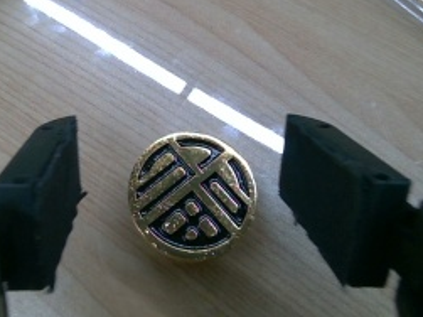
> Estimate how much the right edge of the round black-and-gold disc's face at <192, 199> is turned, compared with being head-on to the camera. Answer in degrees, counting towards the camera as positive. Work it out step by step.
Normal (right, down, forward): (0.11, -0.26, -0.96)
Result: -4
